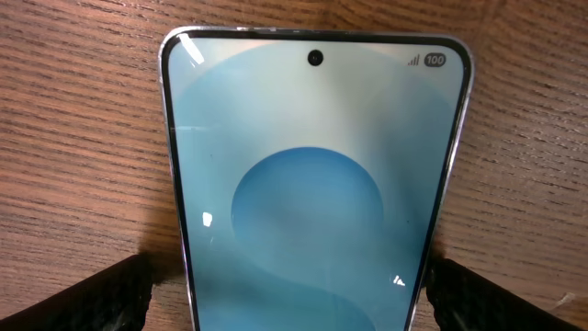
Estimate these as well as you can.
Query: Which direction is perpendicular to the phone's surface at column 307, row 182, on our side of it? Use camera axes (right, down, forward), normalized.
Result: (0.00, 0.35, -0.94)
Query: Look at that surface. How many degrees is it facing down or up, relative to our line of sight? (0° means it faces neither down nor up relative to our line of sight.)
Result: down by 24°
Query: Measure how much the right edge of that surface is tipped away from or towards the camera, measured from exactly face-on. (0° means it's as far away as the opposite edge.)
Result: away from the camera by 2°
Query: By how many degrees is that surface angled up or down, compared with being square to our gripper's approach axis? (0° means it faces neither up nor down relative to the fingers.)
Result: up by 5°
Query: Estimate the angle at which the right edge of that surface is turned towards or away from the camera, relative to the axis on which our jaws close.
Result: 0°
